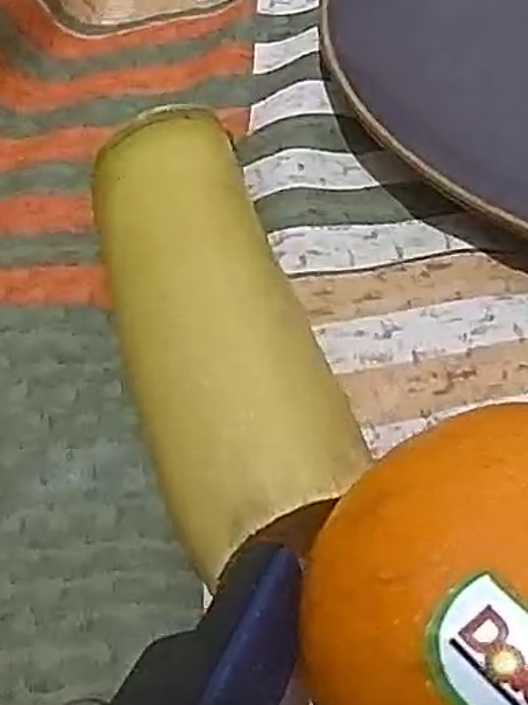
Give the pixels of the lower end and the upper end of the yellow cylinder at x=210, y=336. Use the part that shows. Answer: x=294, y=551 and x=141, y=115
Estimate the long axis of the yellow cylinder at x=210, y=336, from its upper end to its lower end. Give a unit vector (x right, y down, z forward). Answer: [0.31, 0.74, -0.60]
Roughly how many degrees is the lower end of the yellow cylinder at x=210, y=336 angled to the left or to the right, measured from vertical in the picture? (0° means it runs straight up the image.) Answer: 19 degrees to the right
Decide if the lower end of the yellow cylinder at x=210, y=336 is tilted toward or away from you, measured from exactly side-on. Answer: toward me
